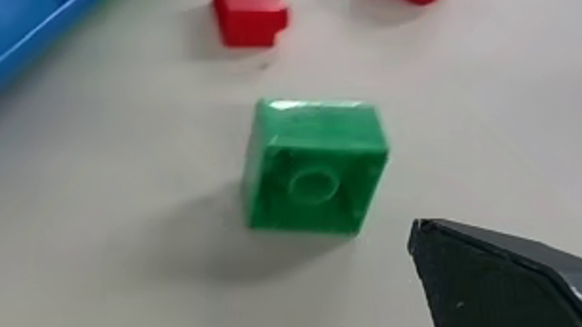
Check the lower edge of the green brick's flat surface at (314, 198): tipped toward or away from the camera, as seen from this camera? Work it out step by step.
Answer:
Normal (right, down, forward): (0.09, 0.64, -0.76)
Result: Away.
